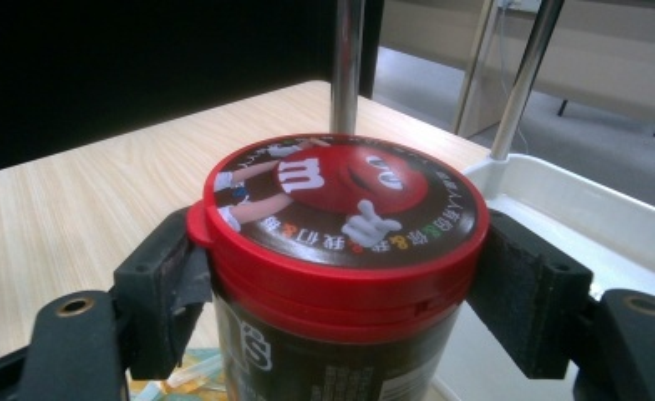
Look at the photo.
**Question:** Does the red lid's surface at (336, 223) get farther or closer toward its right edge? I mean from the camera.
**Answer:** Farther.

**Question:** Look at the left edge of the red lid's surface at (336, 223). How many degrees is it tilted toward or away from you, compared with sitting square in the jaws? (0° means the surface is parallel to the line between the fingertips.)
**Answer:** Toward by 2°.

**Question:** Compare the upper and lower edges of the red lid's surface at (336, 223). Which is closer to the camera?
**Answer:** Lower.

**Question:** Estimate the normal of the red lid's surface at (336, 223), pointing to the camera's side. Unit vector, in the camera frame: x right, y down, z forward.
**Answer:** [0.09, -0.81, -0.57]

